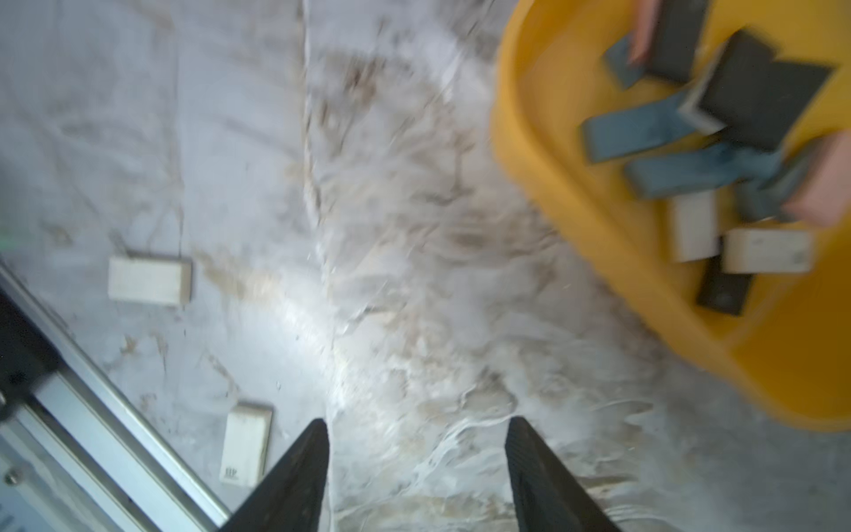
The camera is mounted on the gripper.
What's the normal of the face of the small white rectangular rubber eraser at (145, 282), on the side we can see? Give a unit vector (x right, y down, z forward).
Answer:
x=0.05, y=0.05, z=-1.00
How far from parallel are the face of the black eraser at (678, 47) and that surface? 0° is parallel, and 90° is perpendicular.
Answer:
2°
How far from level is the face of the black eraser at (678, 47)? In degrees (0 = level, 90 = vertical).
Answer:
2°
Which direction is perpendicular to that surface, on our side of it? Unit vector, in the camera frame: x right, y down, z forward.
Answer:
x=0.01, y=0.05, z=-1.00
